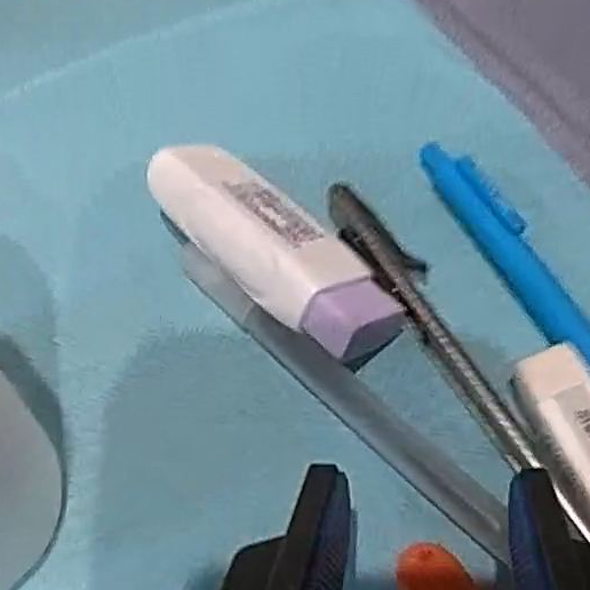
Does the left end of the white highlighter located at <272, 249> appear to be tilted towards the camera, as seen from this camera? no
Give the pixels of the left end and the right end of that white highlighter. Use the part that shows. <158, 149> and <387, 347>
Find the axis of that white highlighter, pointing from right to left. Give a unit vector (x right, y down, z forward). [-0.68, -0.59, 0.43]
